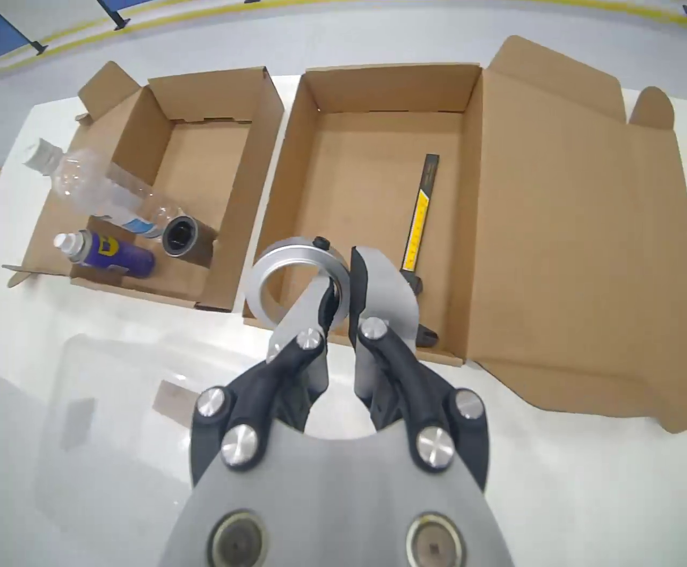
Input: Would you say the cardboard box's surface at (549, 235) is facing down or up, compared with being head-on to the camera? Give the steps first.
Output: Normal (right, down, forward): x=0.08, y=-0.14, z=-0.99
Result: up
